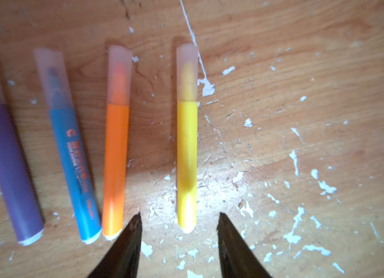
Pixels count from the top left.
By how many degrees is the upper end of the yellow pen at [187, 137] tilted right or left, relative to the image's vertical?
0°
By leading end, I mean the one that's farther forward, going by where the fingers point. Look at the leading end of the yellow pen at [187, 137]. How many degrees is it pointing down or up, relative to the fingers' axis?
up by 71°
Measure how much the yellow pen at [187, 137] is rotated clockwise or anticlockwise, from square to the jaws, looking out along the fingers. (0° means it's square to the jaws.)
anticlockwise by 1°
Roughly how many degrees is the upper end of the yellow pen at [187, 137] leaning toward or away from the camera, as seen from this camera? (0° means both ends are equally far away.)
toward by 12°
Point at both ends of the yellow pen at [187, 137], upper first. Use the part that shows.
[186, 43] and [187, 233]
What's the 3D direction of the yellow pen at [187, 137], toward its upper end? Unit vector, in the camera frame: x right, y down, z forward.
x=0.00, y=-0.99, z=-0.16
